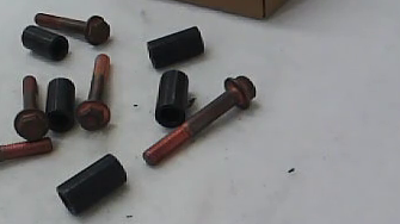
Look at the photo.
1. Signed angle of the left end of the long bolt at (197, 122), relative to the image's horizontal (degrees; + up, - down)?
-38
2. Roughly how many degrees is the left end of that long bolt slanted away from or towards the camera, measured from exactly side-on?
23° towards the camera.
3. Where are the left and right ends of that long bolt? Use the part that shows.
(146, 162) and (251, 81)
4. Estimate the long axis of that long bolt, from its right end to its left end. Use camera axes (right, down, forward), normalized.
[-0.73, 0.56, -0.39]
